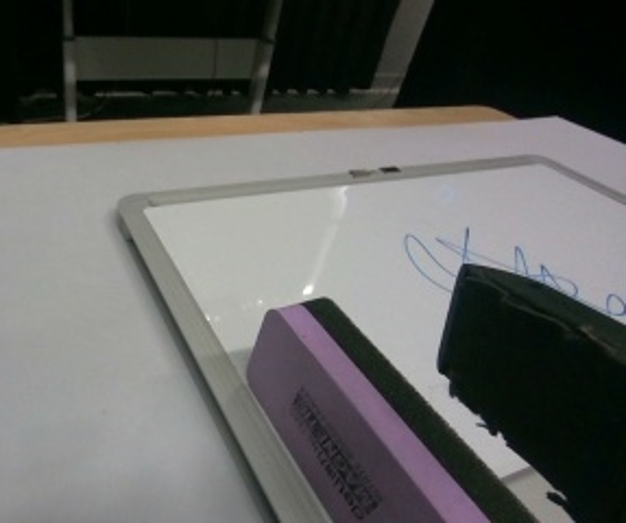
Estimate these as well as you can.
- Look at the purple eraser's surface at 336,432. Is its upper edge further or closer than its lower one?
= closer
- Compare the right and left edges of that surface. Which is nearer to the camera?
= the right edge
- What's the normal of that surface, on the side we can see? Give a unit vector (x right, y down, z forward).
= [-0.76, 0.13, -0.64]
